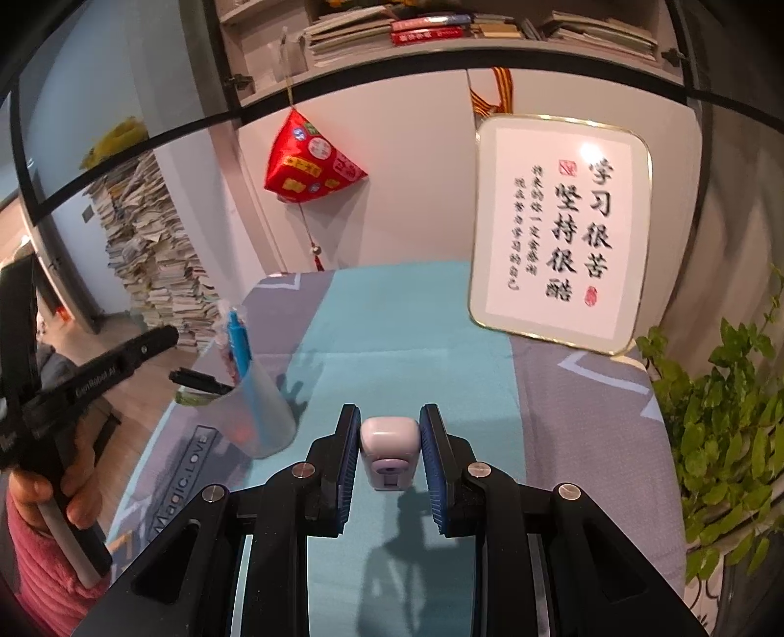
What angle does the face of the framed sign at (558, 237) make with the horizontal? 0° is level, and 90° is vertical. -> 65 degrees
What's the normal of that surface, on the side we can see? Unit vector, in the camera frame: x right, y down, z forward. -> x=-0.51, y=0.24, z=-0.83
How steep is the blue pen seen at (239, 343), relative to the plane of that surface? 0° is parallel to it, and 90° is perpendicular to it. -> 5 degrees
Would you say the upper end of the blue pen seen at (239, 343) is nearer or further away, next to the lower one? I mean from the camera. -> nearer
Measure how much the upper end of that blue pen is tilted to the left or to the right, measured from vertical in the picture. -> 13 degrees to the left
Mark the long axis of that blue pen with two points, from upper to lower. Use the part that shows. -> (232, 309) and (247, 376)
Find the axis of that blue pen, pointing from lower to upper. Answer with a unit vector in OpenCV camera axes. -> x=-0.01, y=-0.93, z=-0.36
